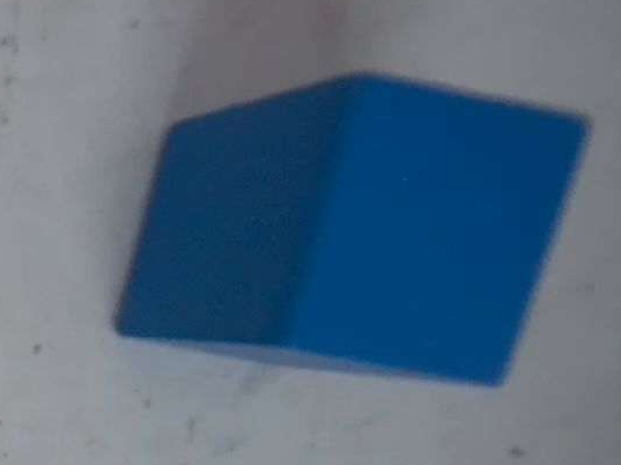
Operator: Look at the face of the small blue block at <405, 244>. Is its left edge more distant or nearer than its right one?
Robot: nearer
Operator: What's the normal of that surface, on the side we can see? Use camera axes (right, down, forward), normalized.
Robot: x=0.68, y=-0.01, z=-0.73
